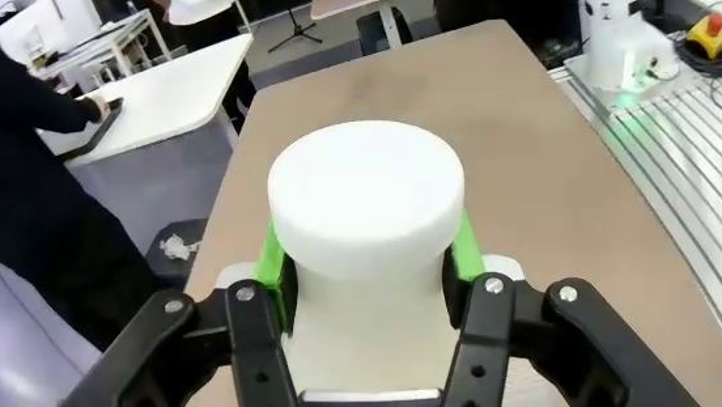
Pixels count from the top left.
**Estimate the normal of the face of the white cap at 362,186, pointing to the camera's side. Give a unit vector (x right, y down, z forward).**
(-0.08, -0.72, -0.69)

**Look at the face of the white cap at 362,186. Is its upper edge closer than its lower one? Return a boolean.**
False

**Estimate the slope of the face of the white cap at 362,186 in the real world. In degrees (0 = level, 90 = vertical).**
13 degrees

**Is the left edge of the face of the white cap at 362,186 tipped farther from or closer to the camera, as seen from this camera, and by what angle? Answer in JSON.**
{"direction": "farther", "degrees": 7}

